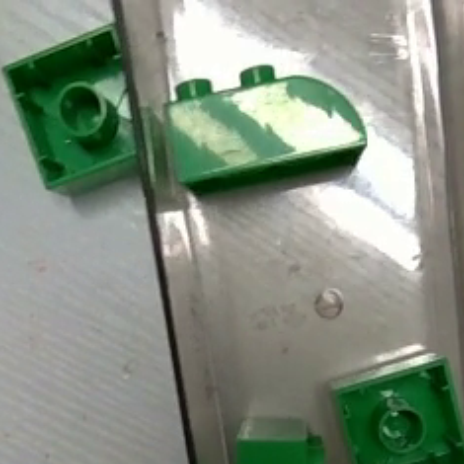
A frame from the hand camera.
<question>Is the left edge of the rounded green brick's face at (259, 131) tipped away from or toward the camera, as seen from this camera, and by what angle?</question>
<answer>away from the camera by 3 degrees</answer>
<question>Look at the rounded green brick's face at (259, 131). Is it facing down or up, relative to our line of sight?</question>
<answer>up</answer>
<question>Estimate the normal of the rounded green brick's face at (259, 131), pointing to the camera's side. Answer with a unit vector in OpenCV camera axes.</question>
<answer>(-0.08, -0.08, -0.99)</answer>
